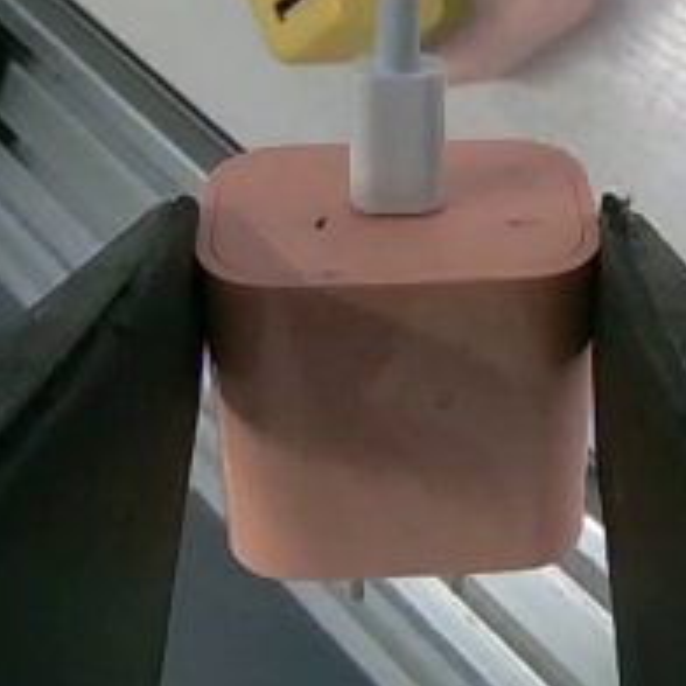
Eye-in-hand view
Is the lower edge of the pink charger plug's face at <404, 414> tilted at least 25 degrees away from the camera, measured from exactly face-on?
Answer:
Yes
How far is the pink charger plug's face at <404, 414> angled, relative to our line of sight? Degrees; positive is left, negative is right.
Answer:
2
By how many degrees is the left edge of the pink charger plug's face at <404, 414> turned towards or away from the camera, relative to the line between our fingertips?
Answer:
0 degrees
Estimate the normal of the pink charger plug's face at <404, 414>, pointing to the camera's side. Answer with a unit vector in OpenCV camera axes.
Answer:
[-0.07, 0.61, -0.79]
